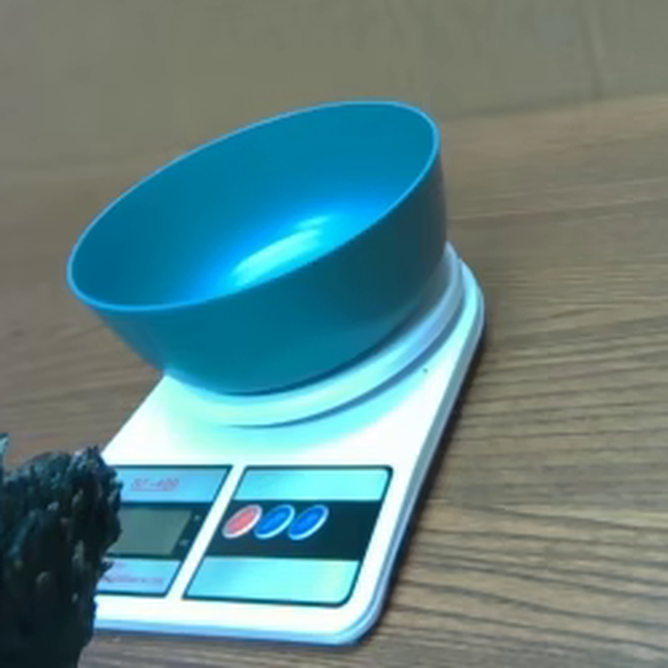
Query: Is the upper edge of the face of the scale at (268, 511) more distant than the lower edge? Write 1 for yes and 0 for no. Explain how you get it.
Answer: Normal (right, down, forward): x=-0.38, y=-0.69, z=-0.61
Result: 1
